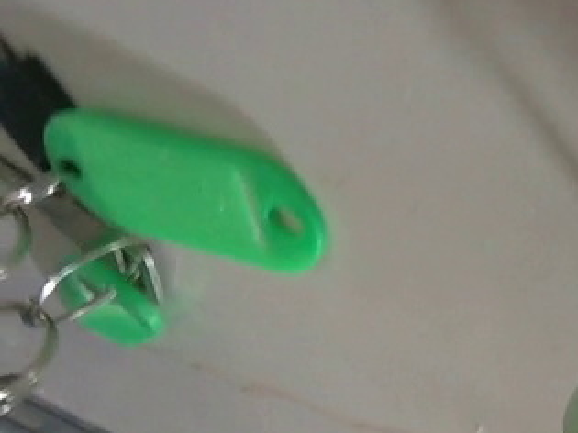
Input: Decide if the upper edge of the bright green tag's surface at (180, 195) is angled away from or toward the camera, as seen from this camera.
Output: toward
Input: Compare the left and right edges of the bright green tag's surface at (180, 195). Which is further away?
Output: left
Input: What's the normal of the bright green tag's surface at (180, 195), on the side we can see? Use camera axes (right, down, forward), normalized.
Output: (-0.57, 0.55, -0.61)
